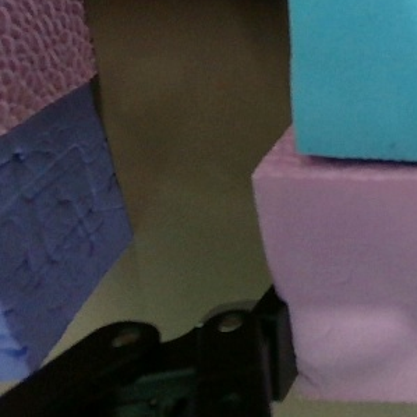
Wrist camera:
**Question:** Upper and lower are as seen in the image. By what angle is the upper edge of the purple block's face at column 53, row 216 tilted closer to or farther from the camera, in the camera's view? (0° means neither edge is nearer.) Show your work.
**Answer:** Normal (right, down, forward): x=0.94, y=0.00, z=-0.34
Result: 2 degrees closer

